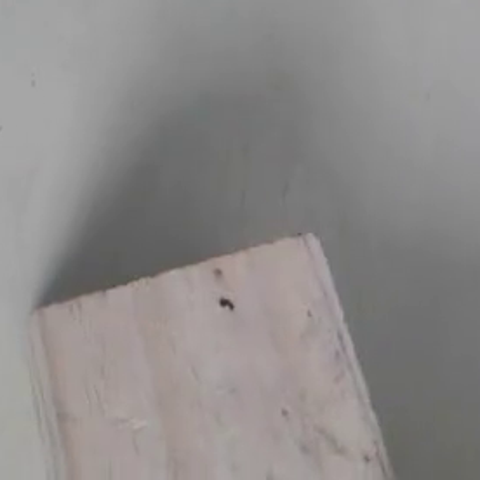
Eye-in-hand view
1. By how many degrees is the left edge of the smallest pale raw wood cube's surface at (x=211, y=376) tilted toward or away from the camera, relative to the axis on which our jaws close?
12° toward
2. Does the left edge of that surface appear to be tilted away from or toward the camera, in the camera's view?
Toward
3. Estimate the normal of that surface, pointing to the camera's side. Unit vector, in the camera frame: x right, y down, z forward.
(0.24, -0.21, -0.95)
